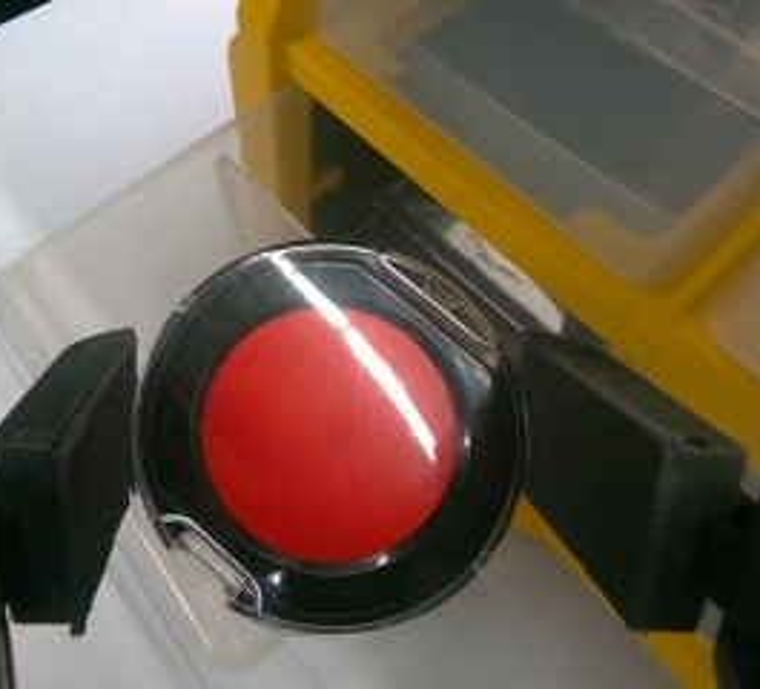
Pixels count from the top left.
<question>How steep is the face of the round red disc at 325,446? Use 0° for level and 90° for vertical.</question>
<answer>15 degrees</answer>
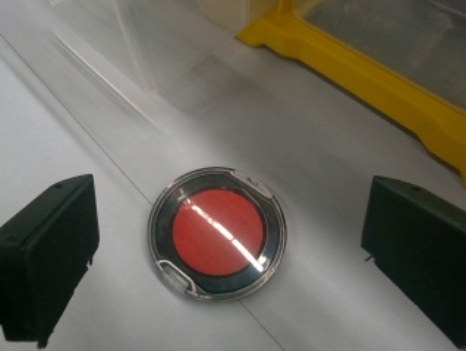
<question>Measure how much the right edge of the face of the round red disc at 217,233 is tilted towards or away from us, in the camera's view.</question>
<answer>0 degrees</answer>
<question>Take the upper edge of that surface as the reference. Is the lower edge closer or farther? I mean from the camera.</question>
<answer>closer</answer>
